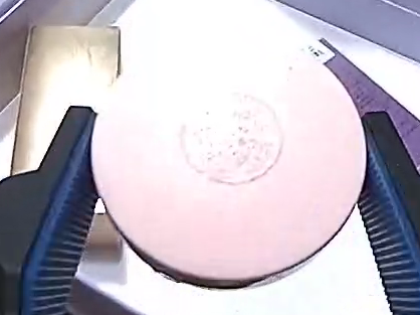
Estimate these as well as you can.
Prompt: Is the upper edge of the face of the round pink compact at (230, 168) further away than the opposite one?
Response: Yes

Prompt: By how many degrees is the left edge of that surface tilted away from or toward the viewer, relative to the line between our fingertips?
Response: Away by 1°

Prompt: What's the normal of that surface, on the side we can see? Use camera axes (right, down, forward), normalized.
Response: [-0.02, -0.33, -0.94]

